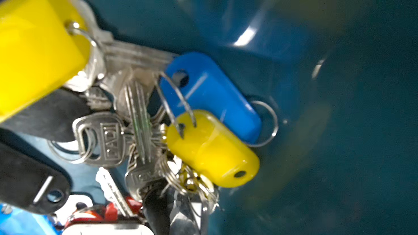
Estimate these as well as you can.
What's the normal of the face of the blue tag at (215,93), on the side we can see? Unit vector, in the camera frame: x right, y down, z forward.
[0.36, 0.21, -0.91]
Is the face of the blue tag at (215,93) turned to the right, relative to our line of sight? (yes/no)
Yes.
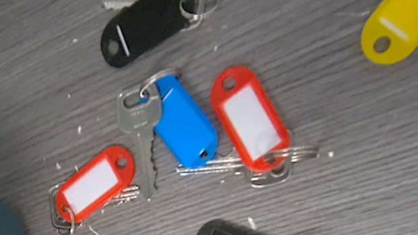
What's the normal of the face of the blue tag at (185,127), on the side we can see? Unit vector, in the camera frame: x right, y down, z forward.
[-0.22, -0.13, -0.97]
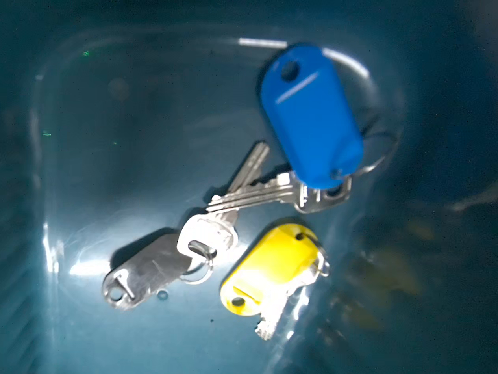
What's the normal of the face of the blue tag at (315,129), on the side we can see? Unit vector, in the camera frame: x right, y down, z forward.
[0.16, 0.30, -0.94]
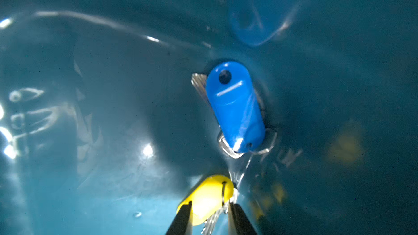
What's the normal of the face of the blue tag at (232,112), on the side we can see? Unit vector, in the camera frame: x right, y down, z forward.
[0.14, 0.46, -0.88]
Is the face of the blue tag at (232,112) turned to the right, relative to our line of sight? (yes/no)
Yes.
